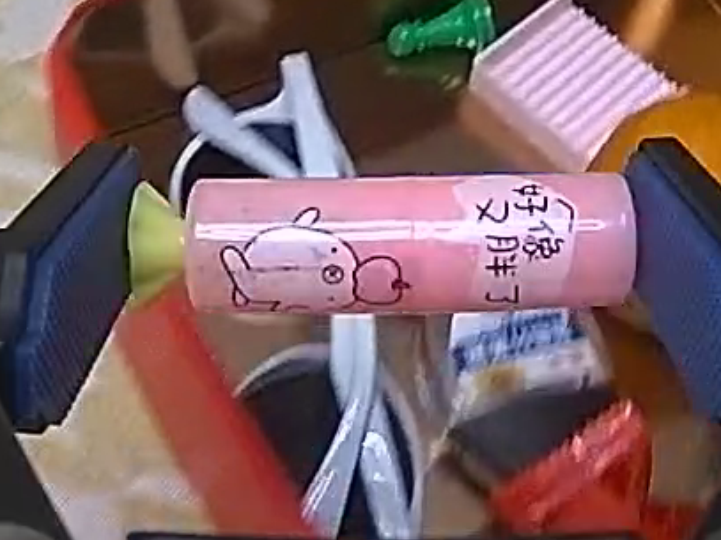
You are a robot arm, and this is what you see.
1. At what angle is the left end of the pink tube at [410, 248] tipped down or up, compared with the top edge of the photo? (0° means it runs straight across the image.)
Down by 1°
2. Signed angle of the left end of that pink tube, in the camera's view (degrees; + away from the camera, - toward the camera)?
1
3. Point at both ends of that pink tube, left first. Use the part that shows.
[184, 247] and [636, 241]
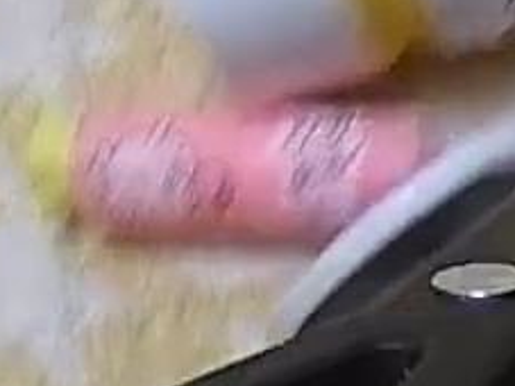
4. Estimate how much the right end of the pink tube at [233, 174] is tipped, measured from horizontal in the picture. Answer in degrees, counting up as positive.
3
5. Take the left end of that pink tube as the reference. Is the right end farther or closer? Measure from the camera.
Closer
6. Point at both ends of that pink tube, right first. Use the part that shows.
[436, 162] and [32, 181]
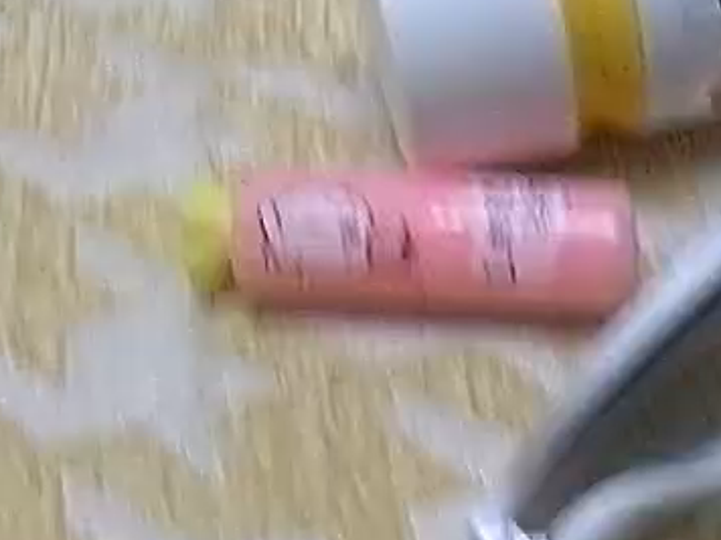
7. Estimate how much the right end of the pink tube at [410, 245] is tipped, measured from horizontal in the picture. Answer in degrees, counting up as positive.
-4
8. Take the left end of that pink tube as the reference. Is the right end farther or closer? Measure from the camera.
Closer
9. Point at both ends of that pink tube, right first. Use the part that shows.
[638, 261] and [183, 230]
